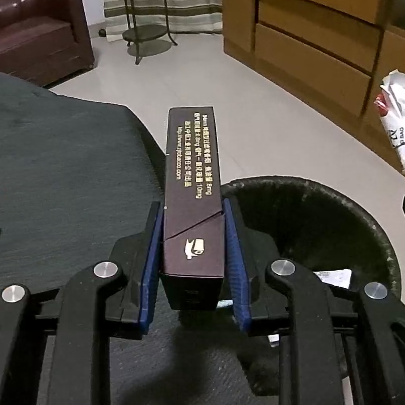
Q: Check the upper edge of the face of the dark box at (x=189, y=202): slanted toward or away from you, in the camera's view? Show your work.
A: Normal (right, down, forward): x=0.01, y=-0.54, z=-0.84
Result: away
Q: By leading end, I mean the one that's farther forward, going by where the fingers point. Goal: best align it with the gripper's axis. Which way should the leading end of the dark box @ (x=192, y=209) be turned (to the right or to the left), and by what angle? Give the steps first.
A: Ends: upper (x=190, y=107); lower (x=194, y=310)
Axis, lower to upper (right, down, forward): x=-0.04, y=-0.85, z=0.52
Fingers: x=-0.03, y=-0.46, z=0.88
Result: turn it 1° right
